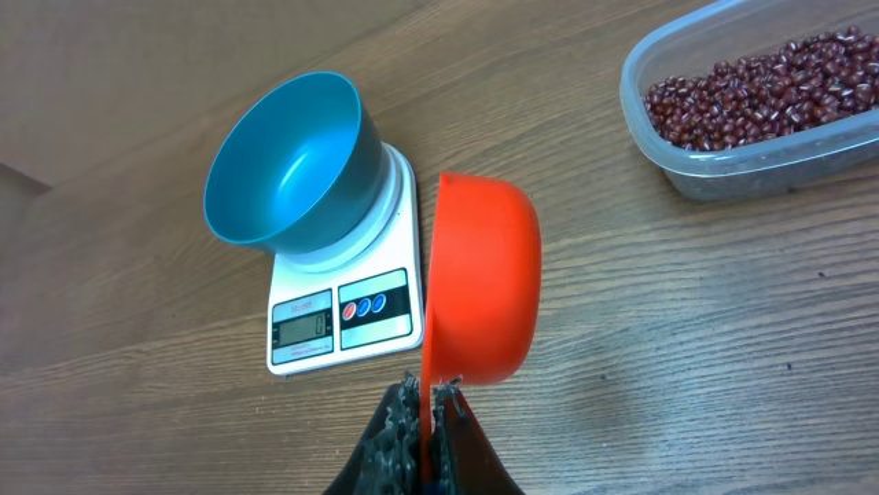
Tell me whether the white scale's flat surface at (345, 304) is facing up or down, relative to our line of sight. up
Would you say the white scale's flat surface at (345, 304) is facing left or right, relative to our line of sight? left
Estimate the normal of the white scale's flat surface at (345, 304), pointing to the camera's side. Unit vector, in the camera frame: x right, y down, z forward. [-0.41, -0.33, -0.85]
